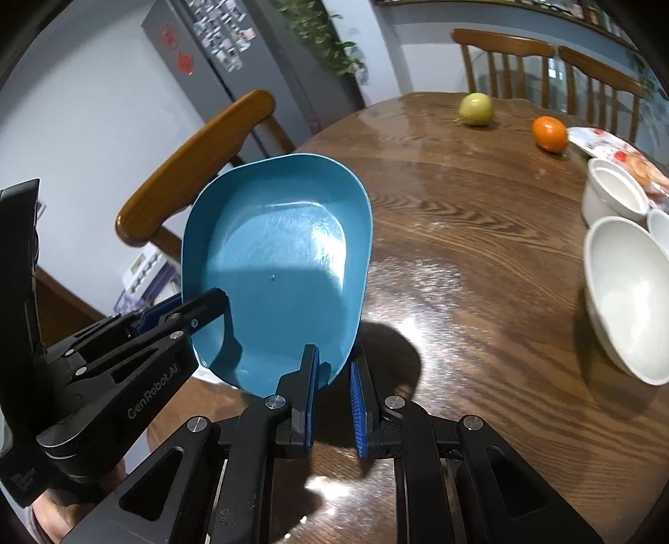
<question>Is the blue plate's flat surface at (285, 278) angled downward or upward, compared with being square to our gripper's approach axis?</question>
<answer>up</answer>
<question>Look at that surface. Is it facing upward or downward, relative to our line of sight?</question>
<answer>up</answer>
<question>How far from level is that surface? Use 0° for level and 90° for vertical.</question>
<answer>24°</answer>
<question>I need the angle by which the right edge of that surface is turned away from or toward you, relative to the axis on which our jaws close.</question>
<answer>toward by 19°</answer>
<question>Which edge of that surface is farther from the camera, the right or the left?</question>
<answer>left</answer>
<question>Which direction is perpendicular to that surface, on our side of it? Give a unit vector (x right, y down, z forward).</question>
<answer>[-0.32, -0.18, -0.93]</answer>
